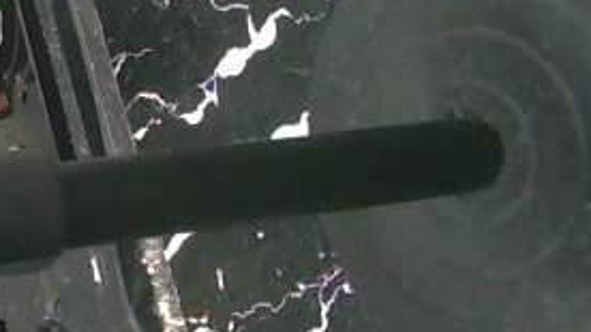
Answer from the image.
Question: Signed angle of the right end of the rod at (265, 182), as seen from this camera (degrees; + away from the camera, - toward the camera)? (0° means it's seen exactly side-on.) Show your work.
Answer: Ends: right (502, 149); left (62, 211)
Axis, left to right (right, down, forward): (0.76, -0.10, 0.64)
Result: 41

